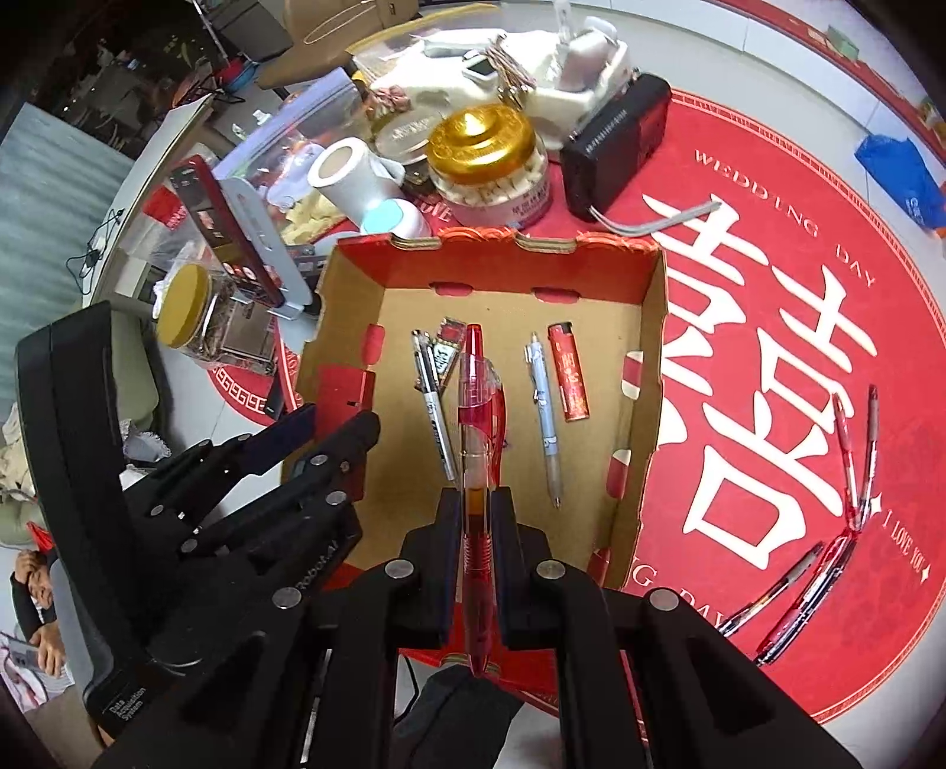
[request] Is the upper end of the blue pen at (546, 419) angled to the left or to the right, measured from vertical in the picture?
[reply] To the left
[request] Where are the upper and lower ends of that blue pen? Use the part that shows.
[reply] (531, 332) and (558, 507)
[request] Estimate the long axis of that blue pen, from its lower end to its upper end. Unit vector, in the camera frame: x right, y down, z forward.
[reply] [-0.13, -0.97, 0.19]
